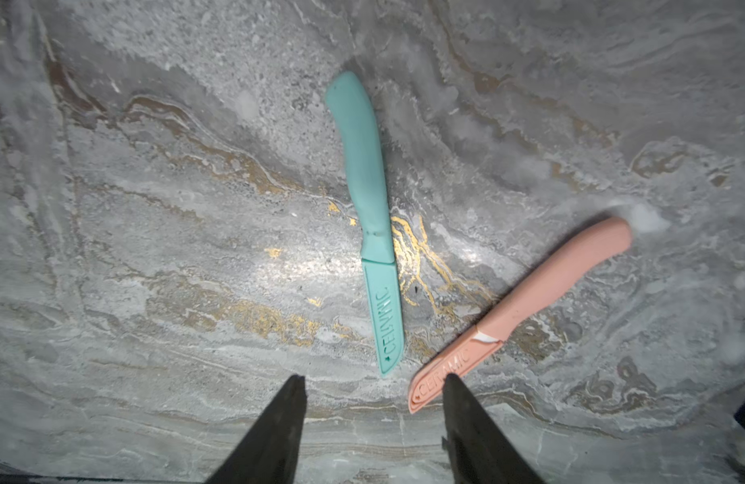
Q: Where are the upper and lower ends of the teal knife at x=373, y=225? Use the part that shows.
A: x=350, y=71 and x=395, y=372
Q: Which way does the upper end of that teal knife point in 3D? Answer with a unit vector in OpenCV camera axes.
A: x=-0.15, y=-0.88, z=-0.45
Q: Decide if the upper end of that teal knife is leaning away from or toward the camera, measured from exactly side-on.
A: Toward.
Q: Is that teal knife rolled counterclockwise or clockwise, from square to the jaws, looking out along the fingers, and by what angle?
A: Counterclockwise by 8 degrees.
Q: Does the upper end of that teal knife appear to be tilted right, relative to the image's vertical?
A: No.
